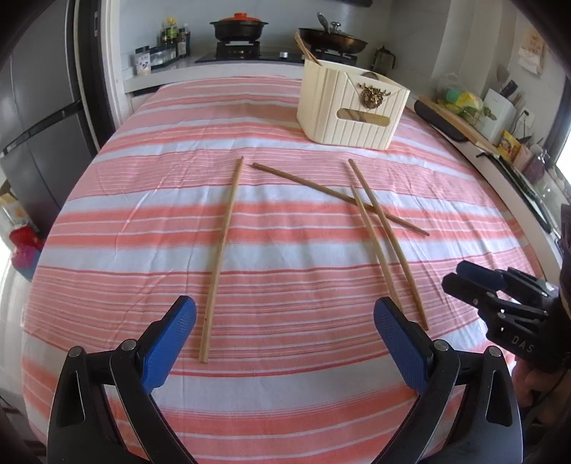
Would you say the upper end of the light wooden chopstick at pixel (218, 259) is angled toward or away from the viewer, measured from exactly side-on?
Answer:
away
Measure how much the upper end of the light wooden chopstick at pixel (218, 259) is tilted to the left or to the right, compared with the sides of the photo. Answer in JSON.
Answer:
{"direction": "right", "degrees": 11}
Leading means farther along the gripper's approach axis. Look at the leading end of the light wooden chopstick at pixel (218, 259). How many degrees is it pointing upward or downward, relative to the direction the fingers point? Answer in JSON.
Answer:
{"direction": "up", "degrees": 37}
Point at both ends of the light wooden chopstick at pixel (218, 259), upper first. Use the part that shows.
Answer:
(243, 156) and (203, 362)
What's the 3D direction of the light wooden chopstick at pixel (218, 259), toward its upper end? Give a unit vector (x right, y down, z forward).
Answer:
(0.01, -0.78, 0.62)
